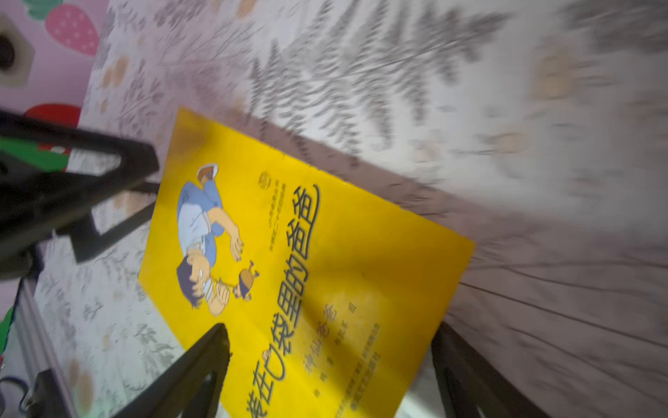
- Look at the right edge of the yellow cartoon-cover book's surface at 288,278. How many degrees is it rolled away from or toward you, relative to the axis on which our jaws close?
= 30° toward
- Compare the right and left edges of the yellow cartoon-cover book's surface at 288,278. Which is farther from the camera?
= left
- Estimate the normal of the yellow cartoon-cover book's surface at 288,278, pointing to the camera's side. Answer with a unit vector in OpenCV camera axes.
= x=-0.47, y=-0.05, z=-0.88
